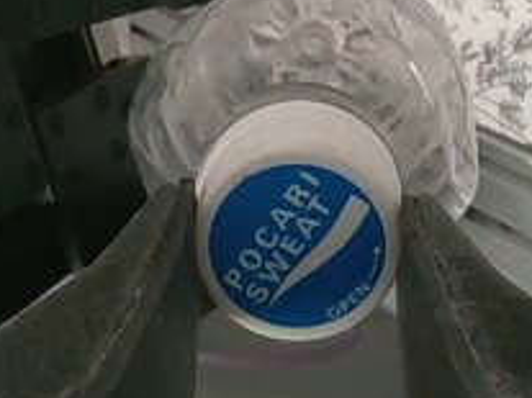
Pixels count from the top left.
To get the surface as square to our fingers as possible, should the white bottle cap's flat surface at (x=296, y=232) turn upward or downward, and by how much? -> turn it 36 degrees downward
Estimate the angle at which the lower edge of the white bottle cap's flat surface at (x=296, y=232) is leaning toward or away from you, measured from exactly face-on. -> 22 degrees away from me
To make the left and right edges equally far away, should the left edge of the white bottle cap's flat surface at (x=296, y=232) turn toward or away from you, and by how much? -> turn it 1 degree toward me
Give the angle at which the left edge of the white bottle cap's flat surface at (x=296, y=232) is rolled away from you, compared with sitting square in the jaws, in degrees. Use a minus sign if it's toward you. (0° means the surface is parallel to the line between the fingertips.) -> 0
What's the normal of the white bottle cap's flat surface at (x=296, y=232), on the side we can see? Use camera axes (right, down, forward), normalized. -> (-0.05, 0.34, -0.94)
